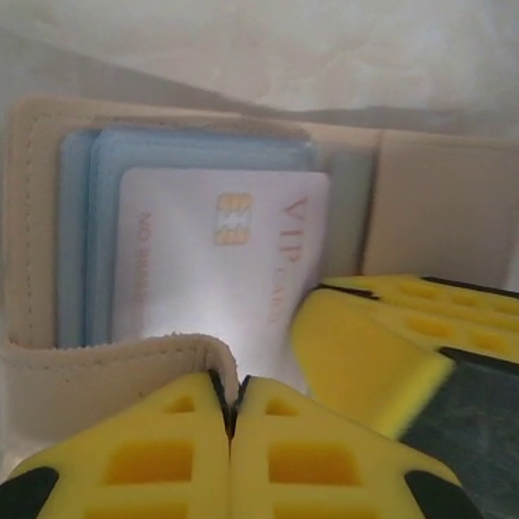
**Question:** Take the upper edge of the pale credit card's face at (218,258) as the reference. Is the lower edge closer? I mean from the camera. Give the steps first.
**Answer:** Normal (right, down, forward): x=0.57, y=0.28, z=-0.77
Result: no

